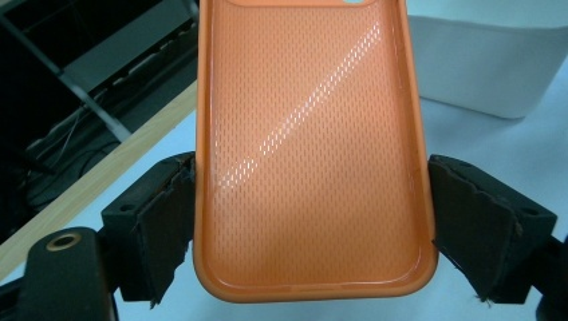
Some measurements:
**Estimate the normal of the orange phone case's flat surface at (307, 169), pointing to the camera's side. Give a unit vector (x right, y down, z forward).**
x=0.05, y=-0.20, z=-0.98

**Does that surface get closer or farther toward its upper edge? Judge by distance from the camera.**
Farther.

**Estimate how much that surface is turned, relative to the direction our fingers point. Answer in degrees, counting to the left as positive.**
-3

